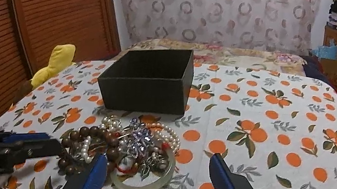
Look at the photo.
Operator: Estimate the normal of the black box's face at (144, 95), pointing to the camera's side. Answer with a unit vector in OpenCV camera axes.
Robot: (-0.21, 0.53, -0.82)
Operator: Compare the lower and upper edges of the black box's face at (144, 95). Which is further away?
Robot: lower
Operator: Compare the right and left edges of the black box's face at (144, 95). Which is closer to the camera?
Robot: right
